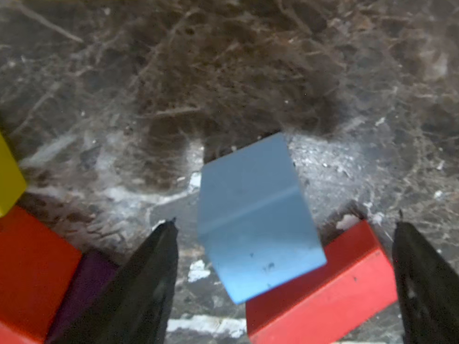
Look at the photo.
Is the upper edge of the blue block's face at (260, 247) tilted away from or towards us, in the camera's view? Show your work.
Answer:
Normal (right, down, forward): [0.03, 0.58, -0.81]
Result: towards us
